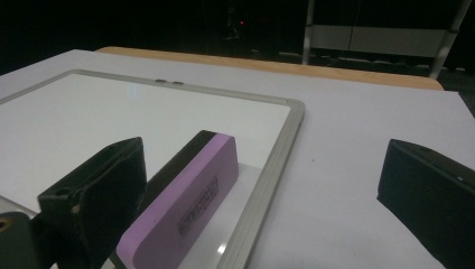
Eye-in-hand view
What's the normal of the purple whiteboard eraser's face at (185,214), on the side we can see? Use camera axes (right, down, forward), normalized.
[0.87, 0.18, -0.45]
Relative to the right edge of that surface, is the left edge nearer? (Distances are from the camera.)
Yes
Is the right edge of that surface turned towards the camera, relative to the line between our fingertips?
No
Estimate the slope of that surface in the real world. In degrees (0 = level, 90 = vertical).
85 degrees
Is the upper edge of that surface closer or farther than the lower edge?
Closer
